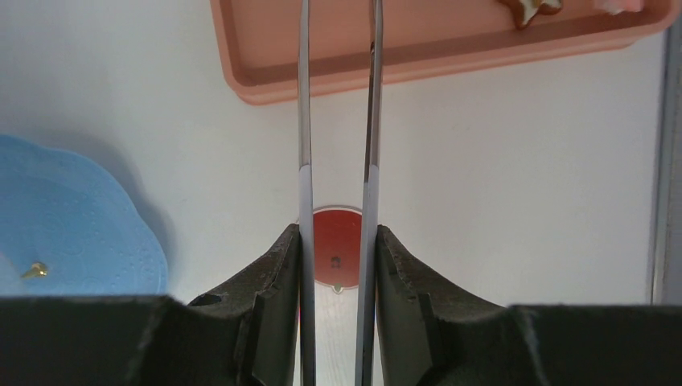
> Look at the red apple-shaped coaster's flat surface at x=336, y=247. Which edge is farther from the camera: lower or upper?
Lower.
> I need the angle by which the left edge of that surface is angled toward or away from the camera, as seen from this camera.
Away by 2°.
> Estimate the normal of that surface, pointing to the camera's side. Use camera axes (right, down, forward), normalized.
[-0.02, 0.19, -0.98]
